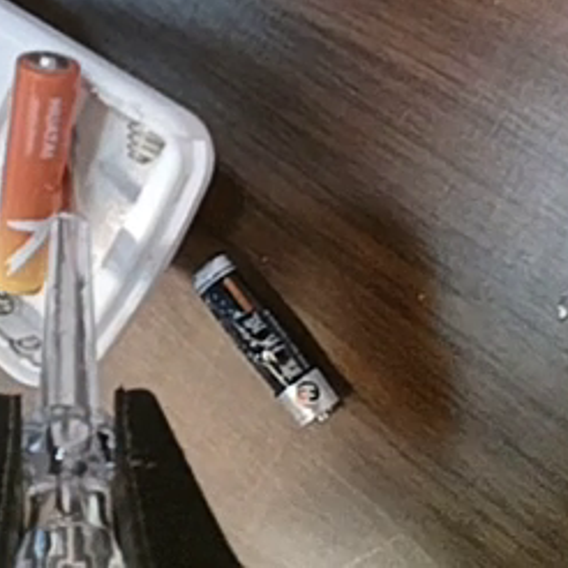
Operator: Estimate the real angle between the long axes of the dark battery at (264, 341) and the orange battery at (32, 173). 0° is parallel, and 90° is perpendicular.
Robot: 63 deg.
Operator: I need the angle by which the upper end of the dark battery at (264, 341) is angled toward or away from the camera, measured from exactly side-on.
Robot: 4 deg away.
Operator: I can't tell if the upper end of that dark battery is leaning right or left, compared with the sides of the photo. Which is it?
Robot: Left.
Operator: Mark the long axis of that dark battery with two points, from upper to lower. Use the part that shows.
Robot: (202, 266) and (327, 416)
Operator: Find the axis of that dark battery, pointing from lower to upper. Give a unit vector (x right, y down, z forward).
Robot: x=-0.65, y=-0.76, z=0.10
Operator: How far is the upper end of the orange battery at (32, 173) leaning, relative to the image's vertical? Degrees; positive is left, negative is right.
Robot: -9
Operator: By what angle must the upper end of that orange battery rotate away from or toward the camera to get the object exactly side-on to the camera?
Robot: Turn it 22 deg away from the camera.
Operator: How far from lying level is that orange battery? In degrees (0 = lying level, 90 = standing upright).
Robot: 20 deg.
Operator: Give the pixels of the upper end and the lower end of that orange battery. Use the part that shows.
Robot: (51, 53) and (12, 294)
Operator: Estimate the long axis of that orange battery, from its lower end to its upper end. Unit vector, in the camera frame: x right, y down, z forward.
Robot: x=0.25, y=-0.87, z=-0.43
